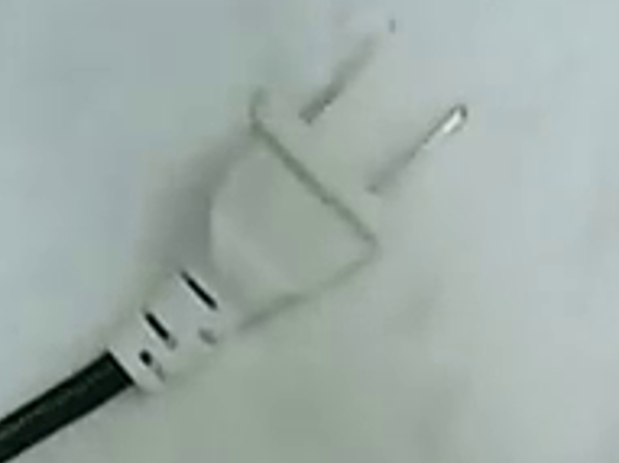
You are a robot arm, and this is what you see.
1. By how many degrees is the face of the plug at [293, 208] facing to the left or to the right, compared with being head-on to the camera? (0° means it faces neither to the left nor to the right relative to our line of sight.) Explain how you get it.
Normal (right, down, forward): [-0.15, -0.39, -0.91]
Result: 10 degrees to the left
